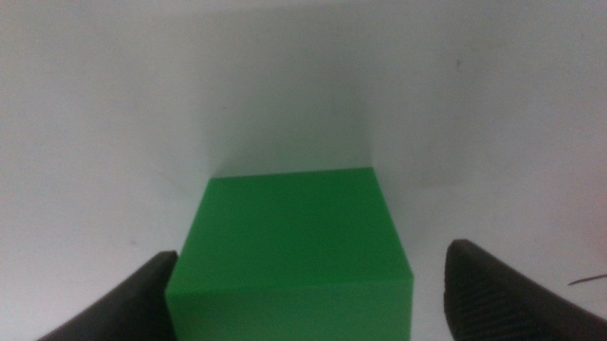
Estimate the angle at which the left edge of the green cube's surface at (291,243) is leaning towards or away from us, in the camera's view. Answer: away by 6°
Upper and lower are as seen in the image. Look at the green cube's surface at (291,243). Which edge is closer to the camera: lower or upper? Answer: lower
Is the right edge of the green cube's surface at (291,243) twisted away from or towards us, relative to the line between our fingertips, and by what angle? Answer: towards by 1°
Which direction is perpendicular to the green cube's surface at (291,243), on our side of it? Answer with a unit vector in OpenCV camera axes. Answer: [-0.05, -0.89, -0.46]
